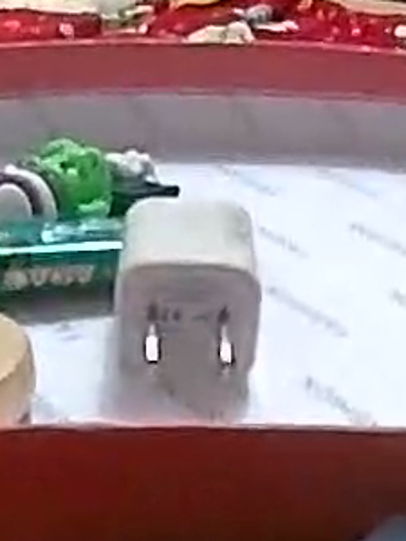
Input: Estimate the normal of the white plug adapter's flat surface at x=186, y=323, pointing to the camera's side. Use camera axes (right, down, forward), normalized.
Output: x=0.05, y=0.32, z=-0.94
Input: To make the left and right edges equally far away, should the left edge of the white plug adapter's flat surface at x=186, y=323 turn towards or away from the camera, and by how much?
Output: turn it away from the camera by 2°
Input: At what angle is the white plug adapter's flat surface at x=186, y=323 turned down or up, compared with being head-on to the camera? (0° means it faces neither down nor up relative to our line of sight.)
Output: down by 22°
